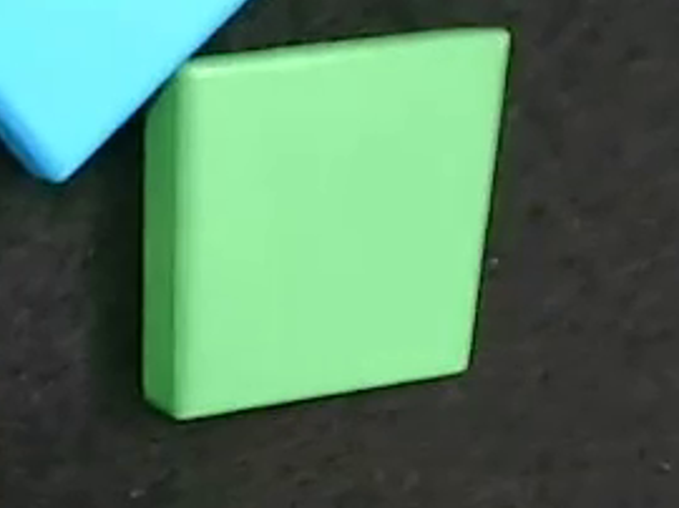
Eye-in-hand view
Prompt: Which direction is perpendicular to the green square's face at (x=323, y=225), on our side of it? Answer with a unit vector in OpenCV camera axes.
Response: (0.54, 0.19, -0.82)

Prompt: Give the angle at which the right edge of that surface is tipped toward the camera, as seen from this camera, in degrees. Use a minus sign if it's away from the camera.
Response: -33

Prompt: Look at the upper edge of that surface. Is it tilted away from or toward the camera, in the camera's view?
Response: Toward.

